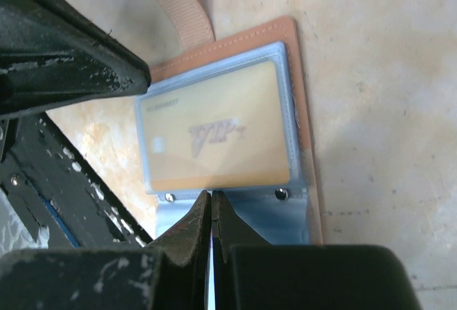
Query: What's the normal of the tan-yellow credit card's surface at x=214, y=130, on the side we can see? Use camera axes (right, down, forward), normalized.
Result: (-0.52, 0.08, -0.85)
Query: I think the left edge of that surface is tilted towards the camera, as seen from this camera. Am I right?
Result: No
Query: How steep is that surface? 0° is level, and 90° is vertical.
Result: 2 degrees
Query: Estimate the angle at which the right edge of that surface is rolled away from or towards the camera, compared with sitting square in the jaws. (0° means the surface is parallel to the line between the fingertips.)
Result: 33 degrees towards the camera
